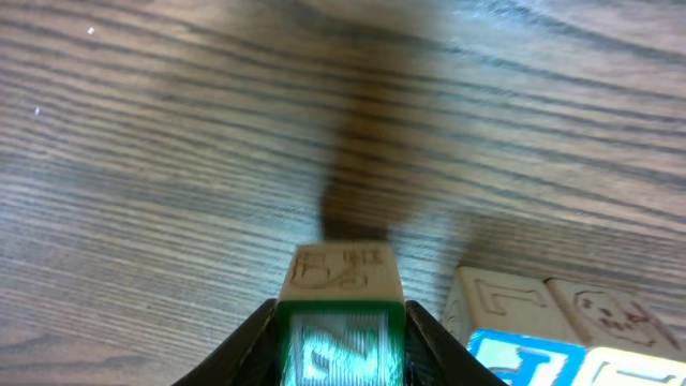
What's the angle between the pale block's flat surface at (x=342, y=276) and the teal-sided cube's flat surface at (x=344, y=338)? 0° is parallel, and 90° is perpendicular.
81 degrees

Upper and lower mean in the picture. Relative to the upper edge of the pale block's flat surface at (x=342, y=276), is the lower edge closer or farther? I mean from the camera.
closer

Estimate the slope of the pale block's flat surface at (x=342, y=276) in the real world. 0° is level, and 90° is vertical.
82 degrees

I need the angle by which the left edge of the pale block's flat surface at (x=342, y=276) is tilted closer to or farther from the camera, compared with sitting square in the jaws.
1 degree farther

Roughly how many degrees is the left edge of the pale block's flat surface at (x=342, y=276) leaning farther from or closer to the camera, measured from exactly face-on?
1 degree farther

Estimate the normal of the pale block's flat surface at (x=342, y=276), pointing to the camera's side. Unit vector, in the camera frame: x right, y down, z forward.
[-0.01, -0.97, -0.23]

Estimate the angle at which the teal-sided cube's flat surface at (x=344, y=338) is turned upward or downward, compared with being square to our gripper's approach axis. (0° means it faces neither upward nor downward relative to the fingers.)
20 degrees up

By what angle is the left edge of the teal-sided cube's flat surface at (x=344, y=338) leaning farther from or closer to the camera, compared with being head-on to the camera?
1 degree farther

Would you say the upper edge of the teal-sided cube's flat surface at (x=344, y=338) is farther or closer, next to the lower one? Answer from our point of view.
closer

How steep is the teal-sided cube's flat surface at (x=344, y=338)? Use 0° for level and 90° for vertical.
18 degrees

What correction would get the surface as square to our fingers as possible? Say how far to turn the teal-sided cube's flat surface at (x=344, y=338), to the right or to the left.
turn it 1 degree right

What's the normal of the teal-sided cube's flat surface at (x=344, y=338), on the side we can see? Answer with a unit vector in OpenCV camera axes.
[-0.01, 0.08, -1.00]

